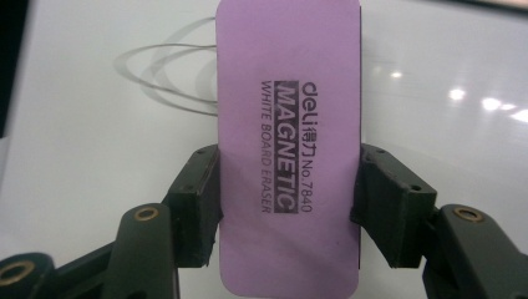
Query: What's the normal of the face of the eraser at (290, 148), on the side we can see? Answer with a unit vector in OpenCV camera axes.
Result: (-0.11, 0.13, -0.98)
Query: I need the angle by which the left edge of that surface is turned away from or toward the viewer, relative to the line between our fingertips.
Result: 7° away from the viewer
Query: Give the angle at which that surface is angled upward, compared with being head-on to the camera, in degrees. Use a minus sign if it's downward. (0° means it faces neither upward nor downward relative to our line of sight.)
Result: -8
